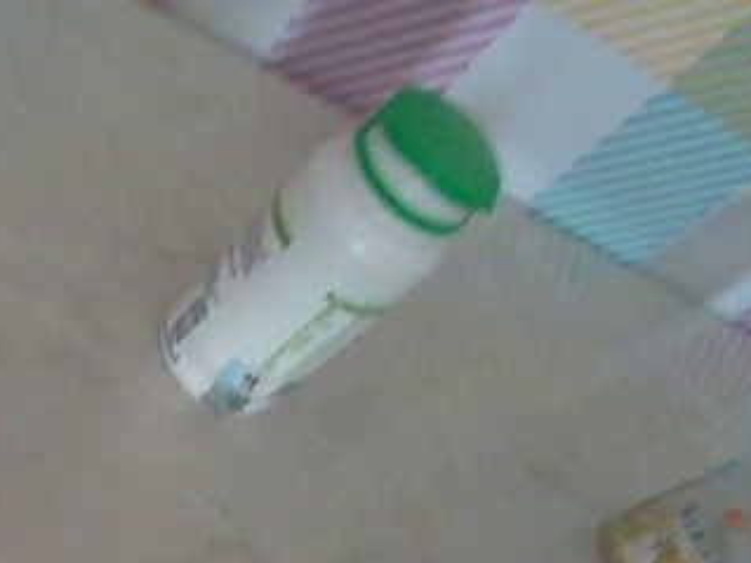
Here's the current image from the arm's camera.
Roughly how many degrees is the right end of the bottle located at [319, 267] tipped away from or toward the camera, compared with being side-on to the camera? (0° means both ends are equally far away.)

26° toward.

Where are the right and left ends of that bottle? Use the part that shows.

[472, 121] and [189, 392]

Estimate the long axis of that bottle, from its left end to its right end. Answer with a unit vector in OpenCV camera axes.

x=0.68, y=-0.61, z=-0.40

